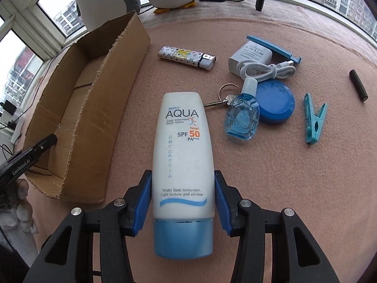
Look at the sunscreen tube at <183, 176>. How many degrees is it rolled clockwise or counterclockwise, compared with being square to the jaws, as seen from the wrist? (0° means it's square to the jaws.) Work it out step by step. Ends: upper <184, 92>; lower <182, 259>
Axis, lower to upper (right, down, forward): x=0.00, y=-0.91, z=0.41
Fingers: x=-0.04, y=-0.30, z=0.95
Result: clockwise by 1 degree
